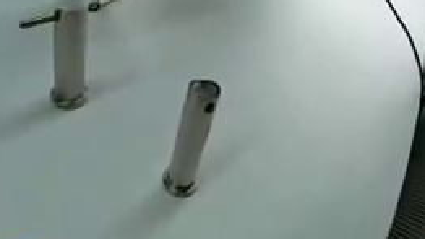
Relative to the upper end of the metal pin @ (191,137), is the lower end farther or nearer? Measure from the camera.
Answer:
farther
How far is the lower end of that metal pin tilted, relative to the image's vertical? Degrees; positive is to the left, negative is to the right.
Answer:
15
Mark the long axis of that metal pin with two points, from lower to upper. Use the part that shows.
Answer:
(176,195) and (206,79)
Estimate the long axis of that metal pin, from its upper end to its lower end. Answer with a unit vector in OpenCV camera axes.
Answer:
[-0.23, 0.75, 0.63]
